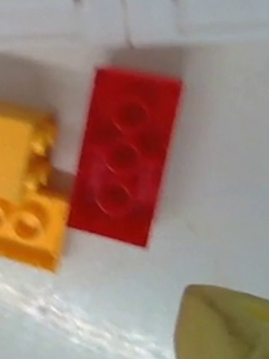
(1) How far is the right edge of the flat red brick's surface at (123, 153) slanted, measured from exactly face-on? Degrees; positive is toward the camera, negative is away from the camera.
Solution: 5
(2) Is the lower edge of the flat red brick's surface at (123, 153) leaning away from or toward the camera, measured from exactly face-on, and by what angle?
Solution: 11° away
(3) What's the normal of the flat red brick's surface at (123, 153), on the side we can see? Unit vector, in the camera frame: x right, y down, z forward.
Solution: [-0.07, 0.23, -0.97]
